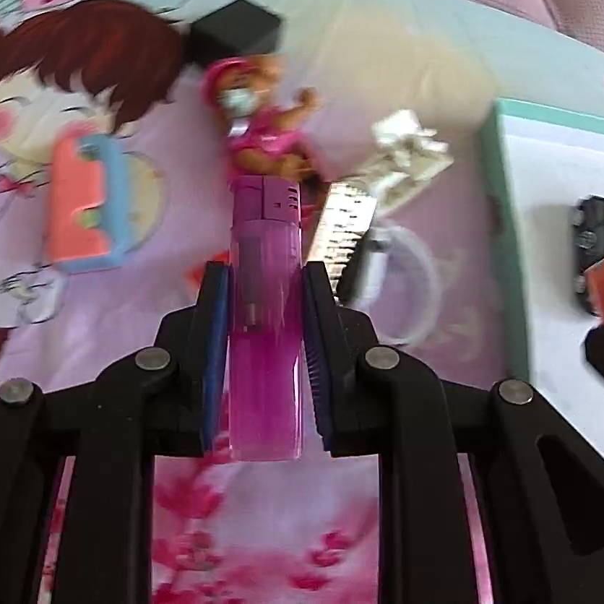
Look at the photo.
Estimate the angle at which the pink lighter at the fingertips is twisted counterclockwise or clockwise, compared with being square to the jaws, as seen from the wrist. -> 0 degrees
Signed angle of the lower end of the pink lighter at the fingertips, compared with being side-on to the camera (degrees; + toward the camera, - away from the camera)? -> -2
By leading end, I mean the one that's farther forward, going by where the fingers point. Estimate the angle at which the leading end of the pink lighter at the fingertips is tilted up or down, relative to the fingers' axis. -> 57 degrees up
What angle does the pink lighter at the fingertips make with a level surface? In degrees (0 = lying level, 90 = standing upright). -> 15 degrees
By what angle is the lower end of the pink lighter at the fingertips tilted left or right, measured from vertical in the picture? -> 0 degrees
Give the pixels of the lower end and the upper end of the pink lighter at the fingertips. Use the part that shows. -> (265, 460) and (267, 175)
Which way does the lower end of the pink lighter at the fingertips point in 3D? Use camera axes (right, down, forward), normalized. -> x=0.01, y=1.00, z=0.00
